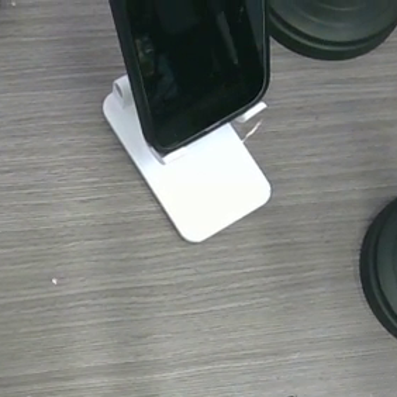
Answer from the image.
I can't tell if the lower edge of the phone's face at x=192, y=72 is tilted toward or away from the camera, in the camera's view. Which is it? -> Away from the camera.
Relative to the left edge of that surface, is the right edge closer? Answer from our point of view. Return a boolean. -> False
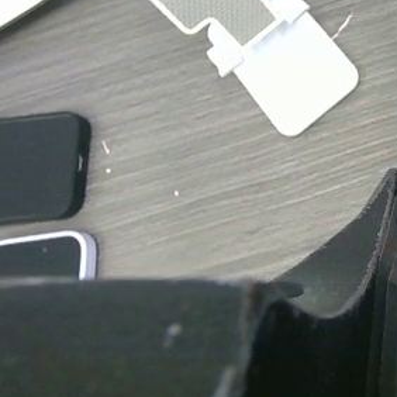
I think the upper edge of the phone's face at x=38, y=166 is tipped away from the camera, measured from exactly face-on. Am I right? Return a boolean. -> True
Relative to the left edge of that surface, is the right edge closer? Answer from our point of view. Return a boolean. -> True
